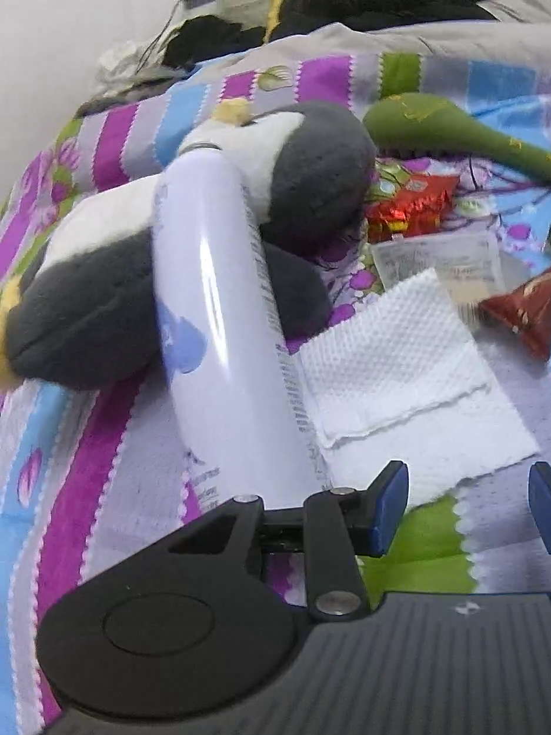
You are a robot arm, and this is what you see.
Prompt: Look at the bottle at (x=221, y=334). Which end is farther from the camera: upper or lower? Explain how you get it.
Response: Ends: upper (x=195, y=148); lower (x=276, y=515)
Axis, lower to upper (right, down, forward): (-0.28, -0.89, 0.35)
Result: Upper.

